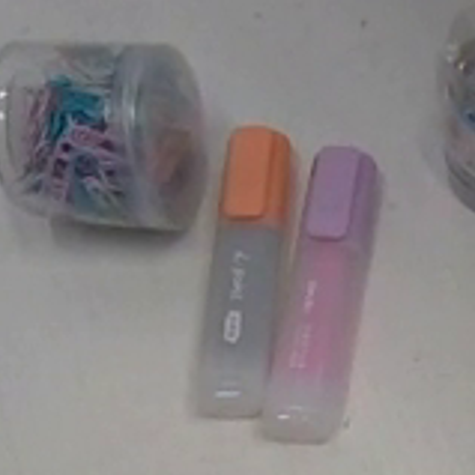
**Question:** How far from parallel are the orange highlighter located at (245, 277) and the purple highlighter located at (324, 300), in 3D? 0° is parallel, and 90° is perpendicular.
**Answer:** 3°.

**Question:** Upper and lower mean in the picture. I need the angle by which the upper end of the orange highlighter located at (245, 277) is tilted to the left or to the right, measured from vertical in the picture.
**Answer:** To the right by 8°.

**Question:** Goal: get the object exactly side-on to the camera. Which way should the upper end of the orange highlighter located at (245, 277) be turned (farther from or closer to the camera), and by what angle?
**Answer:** Turn it closer to the camera by 37°.

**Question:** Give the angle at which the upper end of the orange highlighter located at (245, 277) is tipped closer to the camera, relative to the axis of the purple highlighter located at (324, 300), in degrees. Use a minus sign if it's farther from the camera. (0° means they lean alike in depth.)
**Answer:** -1

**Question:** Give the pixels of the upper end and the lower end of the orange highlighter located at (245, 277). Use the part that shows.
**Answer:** (266, 128) and (226, 418)

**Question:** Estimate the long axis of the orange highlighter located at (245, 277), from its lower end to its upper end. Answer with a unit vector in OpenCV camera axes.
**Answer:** x=0.14, y=-0.77, z=0.62

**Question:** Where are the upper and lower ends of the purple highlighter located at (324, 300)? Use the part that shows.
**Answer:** (350, 147) and (299, 443)

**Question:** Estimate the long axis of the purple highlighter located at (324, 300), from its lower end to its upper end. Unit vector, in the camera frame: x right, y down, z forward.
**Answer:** x=0.19, y=-0.78, z=0.60

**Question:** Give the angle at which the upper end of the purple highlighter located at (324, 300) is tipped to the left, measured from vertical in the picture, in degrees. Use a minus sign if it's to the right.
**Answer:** -10

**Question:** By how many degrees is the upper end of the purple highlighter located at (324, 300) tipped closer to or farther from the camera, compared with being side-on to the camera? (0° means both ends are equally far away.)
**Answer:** Farther from the camera by 36°.

